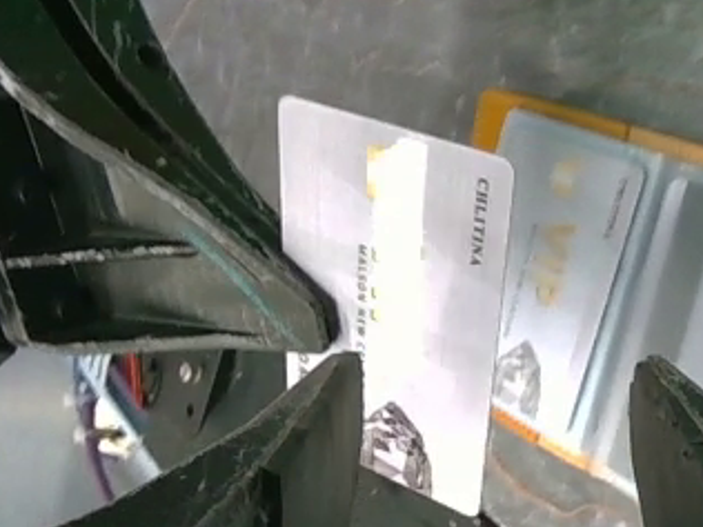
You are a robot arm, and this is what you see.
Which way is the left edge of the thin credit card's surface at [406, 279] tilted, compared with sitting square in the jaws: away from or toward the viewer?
Away from the viewer.
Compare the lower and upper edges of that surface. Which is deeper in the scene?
The lower edge.
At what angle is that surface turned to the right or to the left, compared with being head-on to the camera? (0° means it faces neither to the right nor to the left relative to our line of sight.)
To the left by 37°.
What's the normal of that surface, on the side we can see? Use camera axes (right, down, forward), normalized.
(-0.60, 0.36, -0.71)
